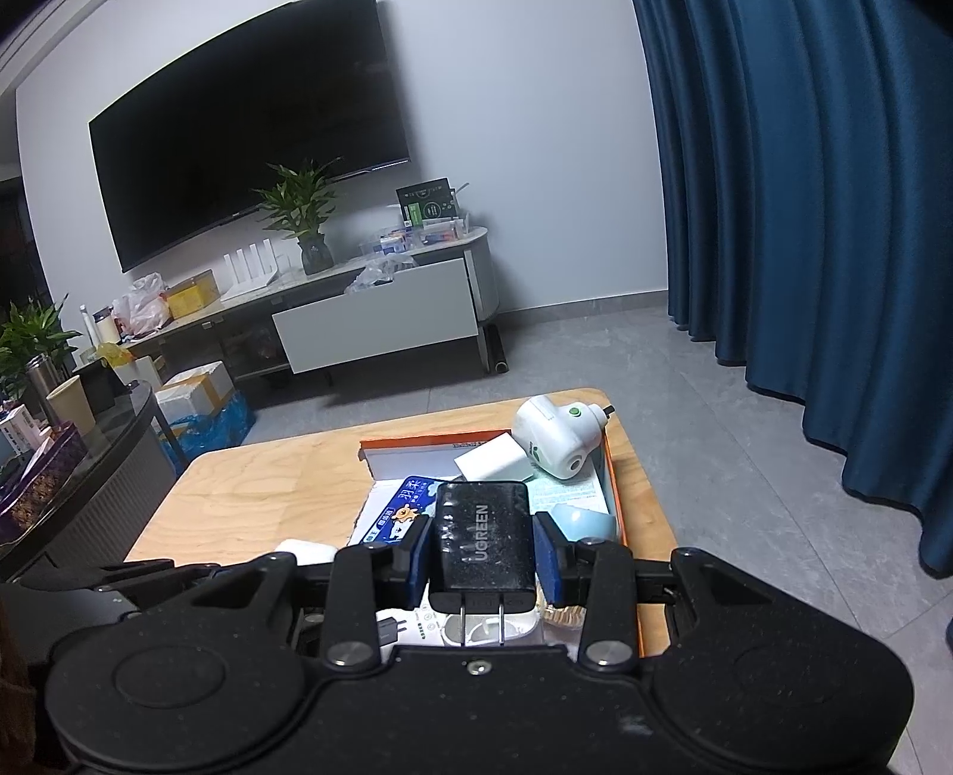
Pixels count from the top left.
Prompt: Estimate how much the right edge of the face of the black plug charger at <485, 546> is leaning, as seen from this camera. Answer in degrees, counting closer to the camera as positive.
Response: -1

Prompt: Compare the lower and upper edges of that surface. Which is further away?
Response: Upper

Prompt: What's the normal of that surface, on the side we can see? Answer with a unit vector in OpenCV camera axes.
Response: x=0.01, y=-0.80, z=-0.60

